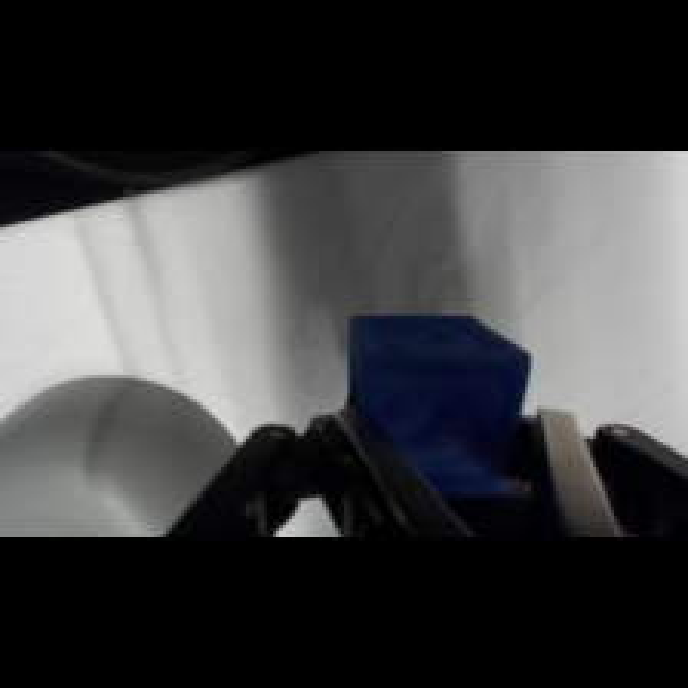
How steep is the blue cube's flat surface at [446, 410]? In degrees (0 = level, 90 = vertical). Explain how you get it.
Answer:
Normal (right, down, forward): (-0.02, 0.25, -0.97)
Up: (0.00, 0.18, -0.98)
Result: 4 degrees
